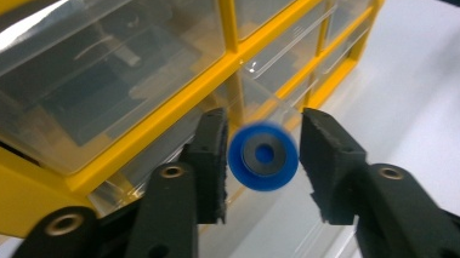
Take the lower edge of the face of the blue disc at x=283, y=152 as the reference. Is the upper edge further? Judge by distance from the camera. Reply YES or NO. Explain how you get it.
Normal (right, down, forward): x=0.05, y=-0.23, z=-0.97
Result: YES
